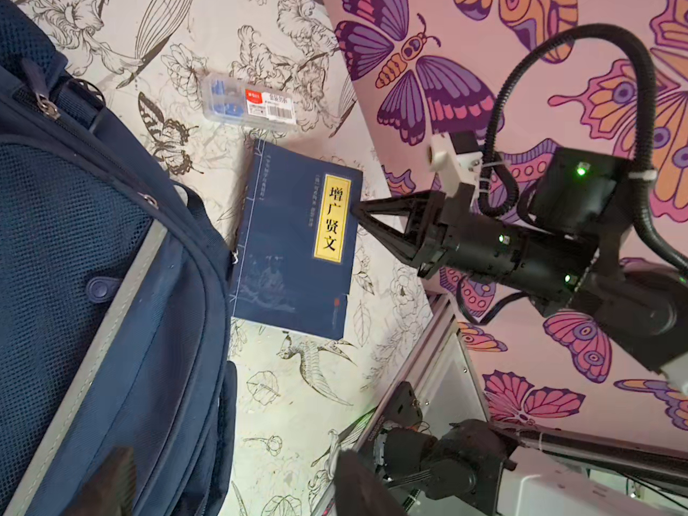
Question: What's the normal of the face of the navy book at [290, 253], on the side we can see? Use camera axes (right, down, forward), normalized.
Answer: (0.69, -0.17, -0.70)

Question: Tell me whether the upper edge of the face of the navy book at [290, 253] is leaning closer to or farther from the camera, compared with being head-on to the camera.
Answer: farther from the camera

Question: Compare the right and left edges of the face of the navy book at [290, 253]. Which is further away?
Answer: the right edge

